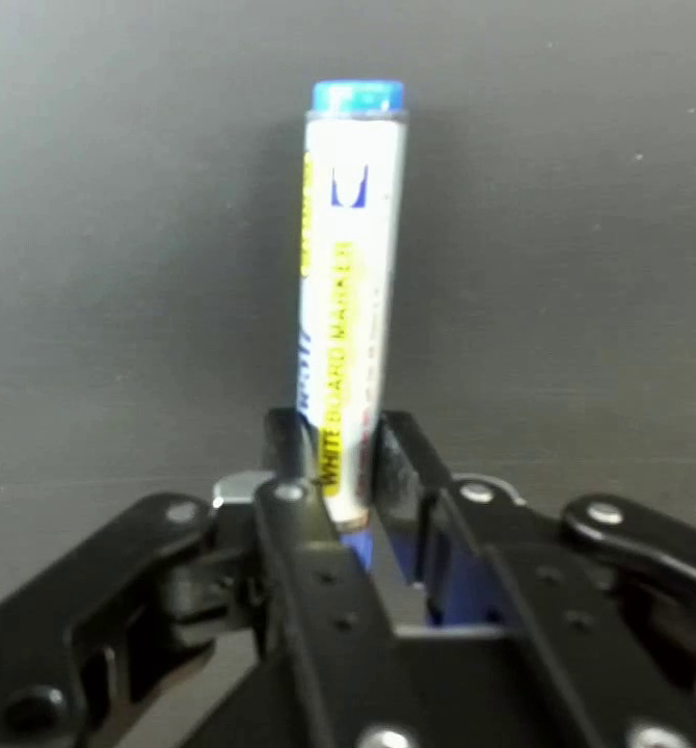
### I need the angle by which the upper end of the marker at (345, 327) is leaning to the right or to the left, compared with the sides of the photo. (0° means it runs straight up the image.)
1 degree right

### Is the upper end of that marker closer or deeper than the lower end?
Closer

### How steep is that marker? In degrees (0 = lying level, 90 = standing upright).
3 degrees

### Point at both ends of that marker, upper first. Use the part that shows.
(350, 79) and (339, 563)

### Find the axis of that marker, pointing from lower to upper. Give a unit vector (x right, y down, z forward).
[0.02, -0.93, -0.36]

